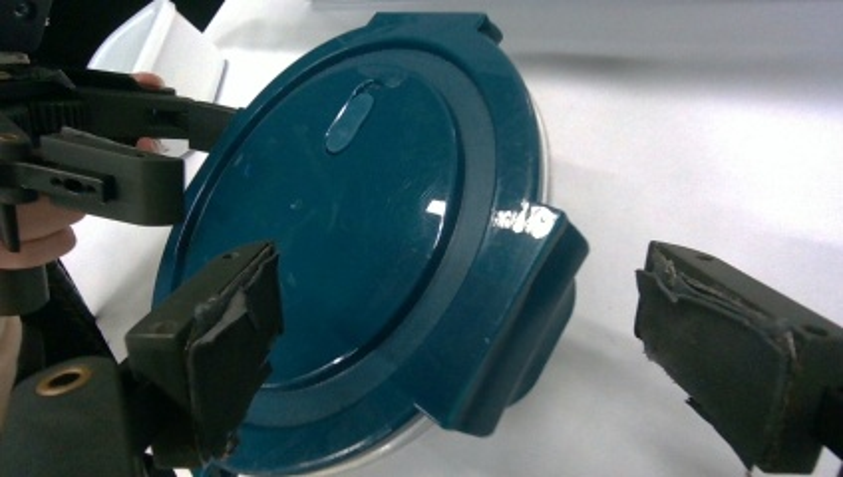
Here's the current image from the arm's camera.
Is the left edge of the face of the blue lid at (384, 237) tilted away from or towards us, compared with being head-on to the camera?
away
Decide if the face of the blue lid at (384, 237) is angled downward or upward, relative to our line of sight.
up
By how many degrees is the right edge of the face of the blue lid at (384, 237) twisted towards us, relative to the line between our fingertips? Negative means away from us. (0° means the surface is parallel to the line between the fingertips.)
33
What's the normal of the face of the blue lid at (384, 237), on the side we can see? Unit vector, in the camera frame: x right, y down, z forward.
(-0.53, -0.35, -0.77)
